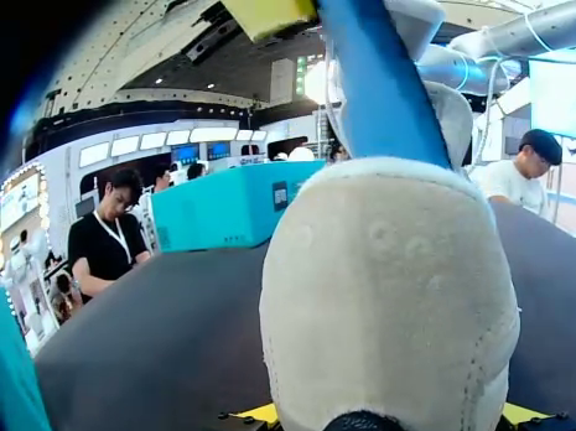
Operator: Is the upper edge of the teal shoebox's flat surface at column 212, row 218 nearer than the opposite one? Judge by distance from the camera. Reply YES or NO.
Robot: YES
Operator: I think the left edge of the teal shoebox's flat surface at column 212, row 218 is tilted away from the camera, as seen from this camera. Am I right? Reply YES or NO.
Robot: YES
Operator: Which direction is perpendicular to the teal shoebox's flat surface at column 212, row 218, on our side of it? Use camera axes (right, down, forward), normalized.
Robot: x=-0.46, y=0.23, z=-0.86
